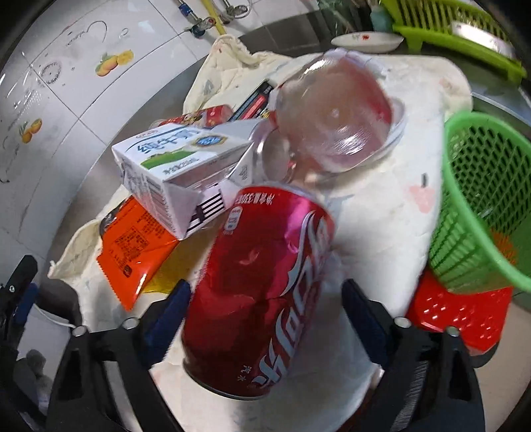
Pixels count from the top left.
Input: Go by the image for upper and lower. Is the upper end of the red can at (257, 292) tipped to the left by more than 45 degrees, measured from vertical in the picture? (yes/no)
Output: no
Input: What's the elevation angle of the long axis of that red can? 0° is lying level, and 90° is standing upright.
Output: 3 degrees
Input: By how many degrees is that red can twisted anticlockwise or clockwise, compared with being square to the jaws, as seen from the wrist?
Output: 22 degrees clockwise
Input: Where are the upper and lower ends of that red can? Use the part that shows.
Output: (293, 187) and (218, 393)
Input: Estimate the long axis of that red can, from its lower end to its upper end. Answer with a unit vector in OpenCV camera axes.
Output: (0.33, -0.89, 0.31)
